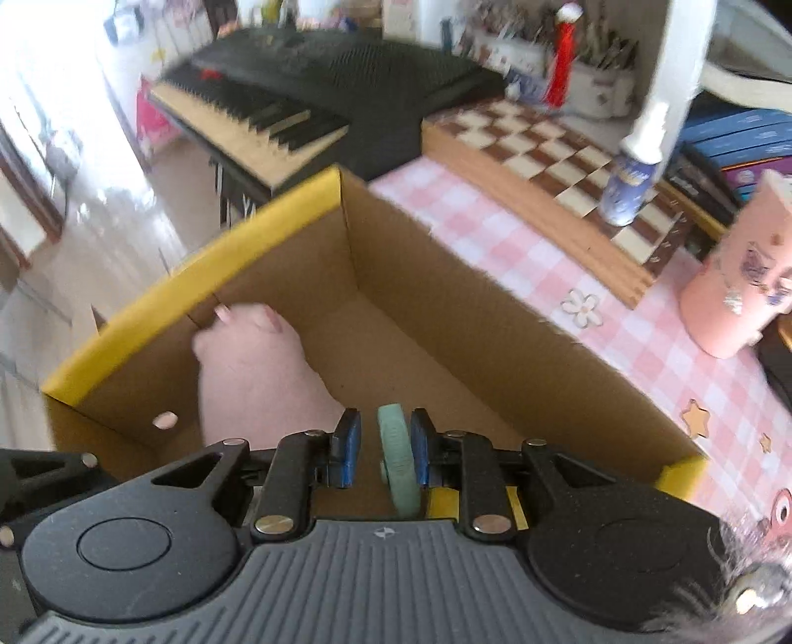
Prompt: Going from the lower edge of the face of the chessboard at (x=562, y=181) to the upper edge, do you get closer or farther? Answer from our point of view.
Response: Farther.

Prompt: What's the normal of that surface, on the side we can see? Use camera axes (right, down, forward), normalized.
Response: [-0.05, -0.52, -0.85]

